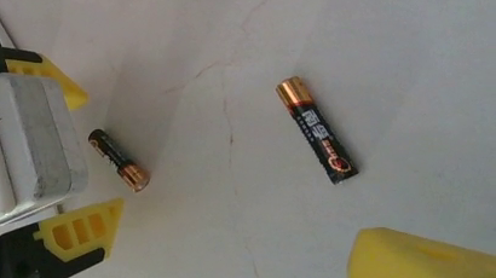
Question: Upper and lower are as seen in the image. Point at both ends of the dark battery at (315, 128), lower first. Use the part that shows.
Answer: (347, 178) and (284, 80)

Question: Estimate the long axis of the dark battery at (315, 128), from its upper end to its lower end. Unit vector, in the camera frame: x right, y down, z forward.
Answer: (0.47, 0.87, -0.17)

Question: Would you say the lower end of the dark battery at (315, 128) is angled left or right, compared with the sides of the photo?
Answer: Right

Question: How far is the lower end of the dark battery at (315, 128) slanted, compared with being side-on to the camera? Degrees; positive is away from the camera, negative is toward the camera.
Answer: -7

